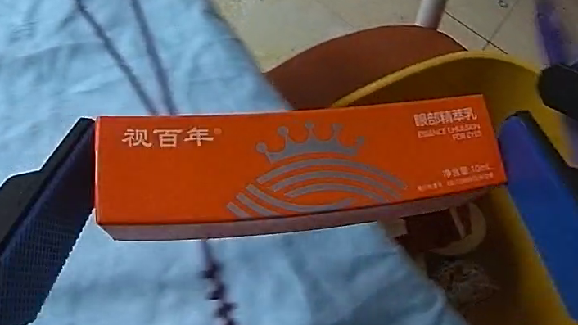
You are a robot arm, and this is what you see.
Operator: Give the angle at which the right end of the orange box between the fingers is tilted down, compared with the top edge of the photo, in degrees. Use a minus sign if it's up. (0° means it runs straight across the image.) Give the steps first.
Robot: Ends: right <500, 142>; left <91, 180>
Result: -5
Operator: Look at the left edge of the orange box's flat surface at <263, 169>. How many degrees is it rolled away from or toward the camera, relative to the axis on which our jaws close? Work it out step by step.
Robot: Normal (right, down, forward): [0.15, -0.34, -0.93]
Line between the fingertips: [1.00, 0.01, -0.01]
Result: 9 degrees toward the camera
